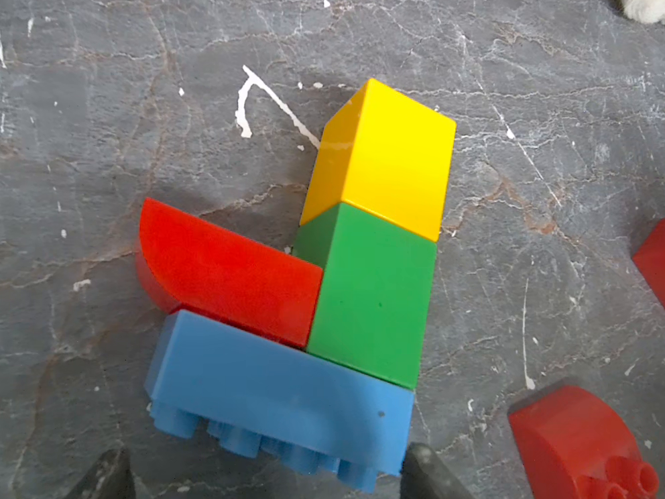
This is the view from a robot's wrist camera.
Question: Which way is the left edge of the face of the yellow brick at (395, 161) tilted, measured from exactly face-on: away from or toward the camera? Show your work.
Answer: Normal (right, down, forward): [0.43, -0.17, -0.89]
Result: Toward

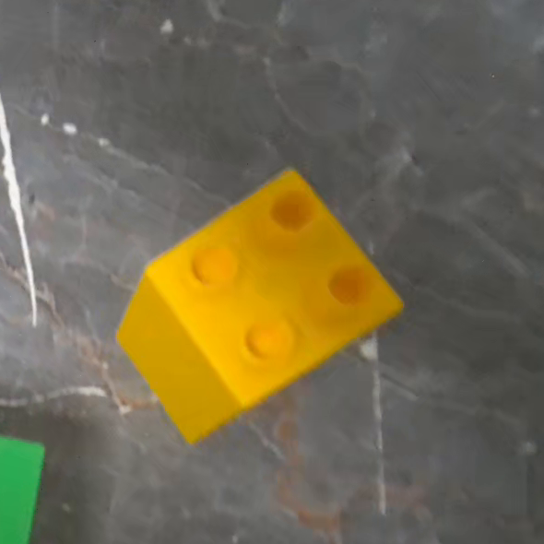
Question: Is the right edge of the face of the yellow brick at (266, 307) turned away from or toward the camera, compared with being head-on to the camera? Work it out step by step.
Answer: Normal (right, down, forward): [0.29, -0.33, -0.90]
Result: Away

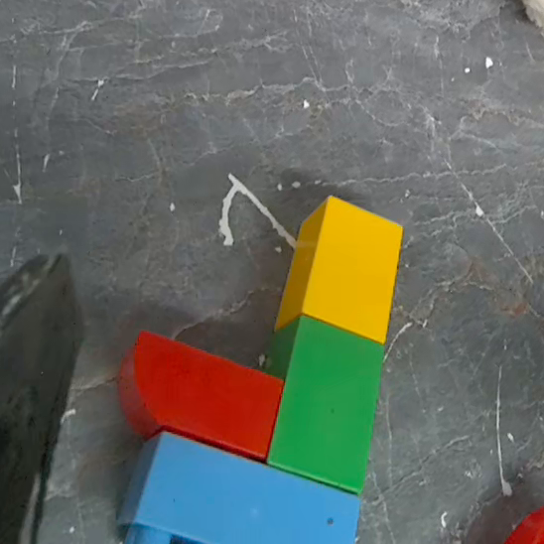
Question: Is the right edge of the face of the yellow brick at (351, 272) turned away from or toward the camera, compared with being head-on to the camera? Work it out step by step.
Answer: Normal (right, down, forward): [0.26, -0.21, -0.94]
Result: Away

